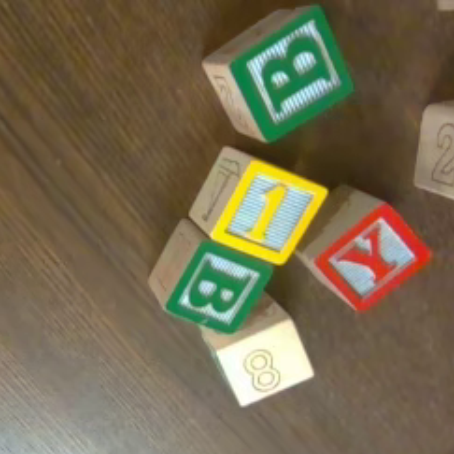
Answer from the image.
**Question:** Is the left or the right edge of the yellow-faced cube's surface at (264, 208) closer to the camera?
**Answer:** left

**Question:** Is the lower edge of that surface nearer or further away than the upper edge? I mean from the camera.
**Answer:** further away

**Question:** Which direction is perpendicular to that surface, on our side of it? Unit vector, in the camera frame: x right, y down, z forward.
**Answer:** x=0.29, y=0.27, z=-0.92

